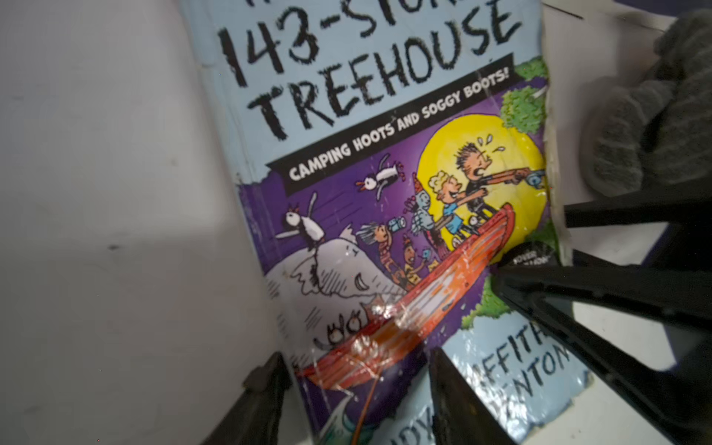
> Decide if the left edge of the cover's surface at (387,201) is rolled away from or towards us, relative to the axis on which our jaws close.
towards
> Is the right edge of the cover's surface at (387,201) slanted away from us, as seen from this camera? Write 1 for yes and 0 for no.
1
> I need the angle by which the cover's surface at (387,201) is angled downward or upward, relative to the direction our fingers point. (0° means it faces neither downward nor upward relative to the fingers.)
up by 26°
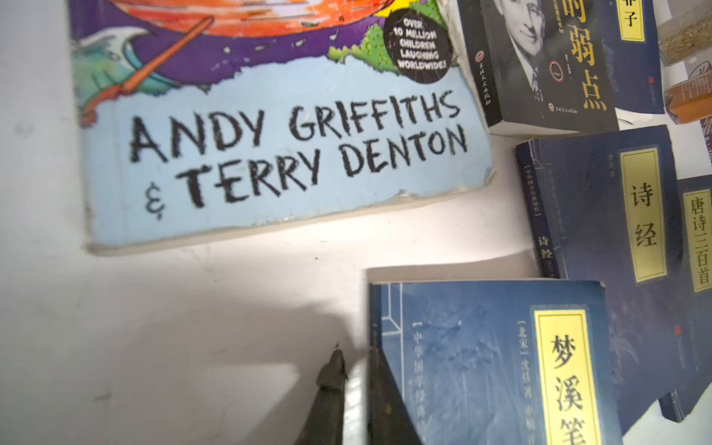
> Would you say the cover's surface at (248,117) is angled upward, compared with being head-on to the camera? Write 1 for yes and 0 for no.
1
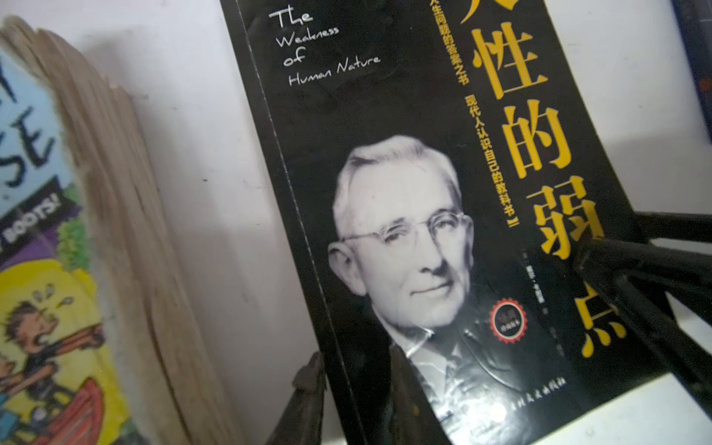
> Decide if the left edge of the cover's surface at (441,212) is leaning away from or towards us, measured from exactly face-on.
towards
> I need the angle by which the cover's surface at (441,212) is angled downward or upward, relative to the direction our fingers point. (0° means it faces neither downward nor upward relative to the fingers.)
up by 35°
